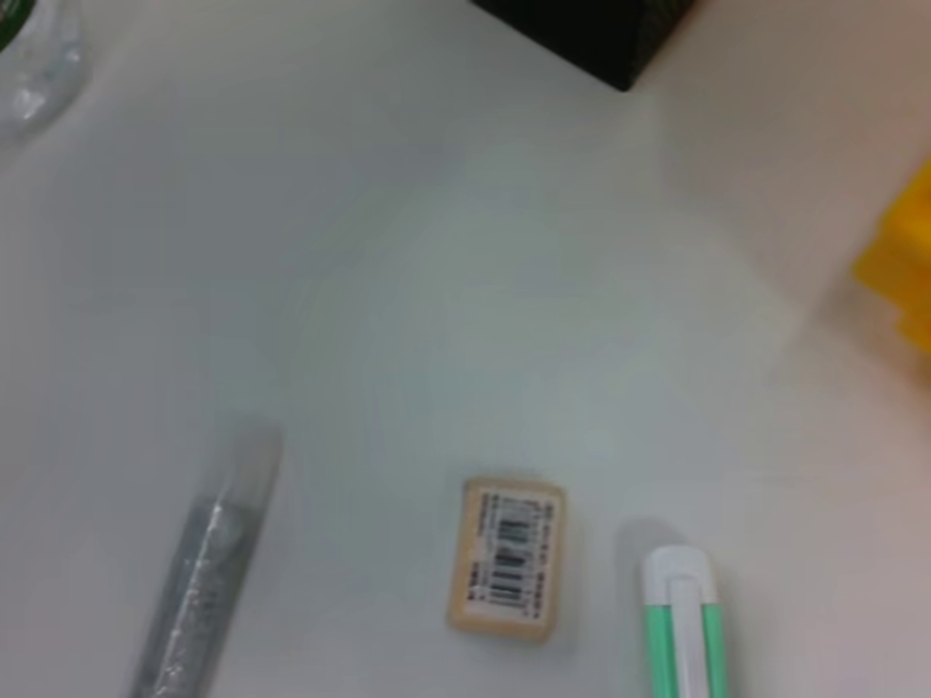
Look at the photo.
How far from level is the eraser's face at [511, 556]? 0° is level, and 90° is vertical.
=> 1°.
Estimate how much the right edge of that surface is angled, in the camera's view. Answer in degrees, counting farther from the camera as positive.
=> 0
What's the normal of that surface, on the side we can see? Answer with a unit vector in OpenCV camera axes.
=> (-0.06, -0.26, -0.96)
